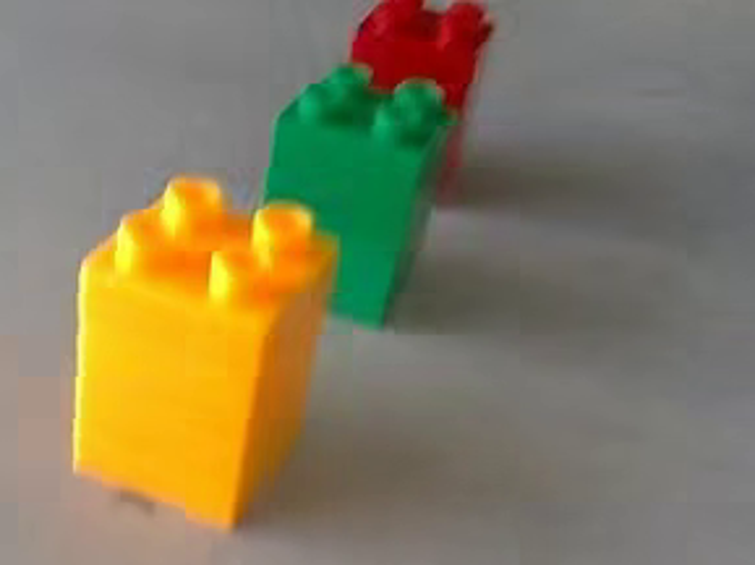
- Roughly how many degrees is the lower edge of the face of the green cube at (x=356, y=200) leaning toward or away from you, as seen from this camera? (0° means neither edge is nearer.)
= away from me by 12°
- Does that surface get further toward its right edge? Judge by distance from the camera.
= no
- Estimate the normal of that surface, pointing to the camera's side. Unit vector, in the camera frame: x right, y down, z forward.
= x=-0.15, y=0.28, z=-0.95
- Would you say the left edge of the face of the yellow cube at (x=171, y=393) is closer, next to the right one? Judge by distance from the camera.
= no
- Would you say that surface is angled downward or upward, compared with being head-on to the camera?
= downward
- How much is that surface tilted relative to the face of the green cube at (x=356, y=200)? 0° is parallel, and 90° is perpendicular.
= 4°
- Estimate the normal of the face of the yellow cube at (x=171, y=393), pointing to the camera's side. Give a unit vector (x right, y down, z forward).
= x=-0.22, y=0.28, z=-0.93
